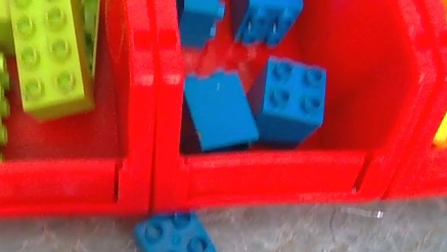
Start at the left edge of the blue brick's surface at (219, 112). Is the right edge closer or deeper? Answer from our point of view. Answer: deeper
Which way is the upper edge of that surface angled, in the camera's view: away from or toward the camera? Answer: away
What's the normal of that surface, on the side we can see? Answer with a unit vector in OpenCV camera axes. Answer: x=0.29, y=-0.45, z=-0.85
